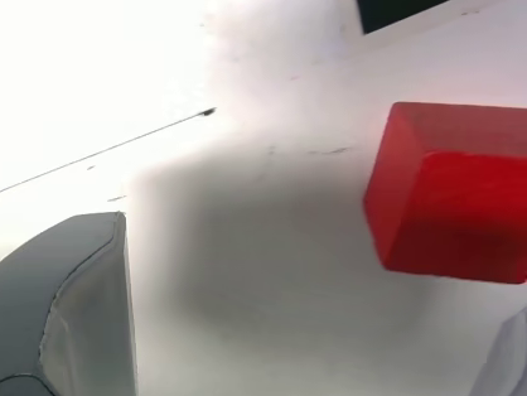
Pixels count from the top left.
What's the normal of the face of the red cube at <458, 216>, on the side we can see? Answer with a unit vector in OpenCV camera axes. x=-0.07, y=0.48, z=-0.87
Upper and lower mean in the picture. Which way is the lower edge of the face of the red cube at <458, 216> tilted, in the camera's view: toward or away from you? away
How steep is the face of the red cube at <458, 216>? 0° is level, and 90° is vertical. 5°
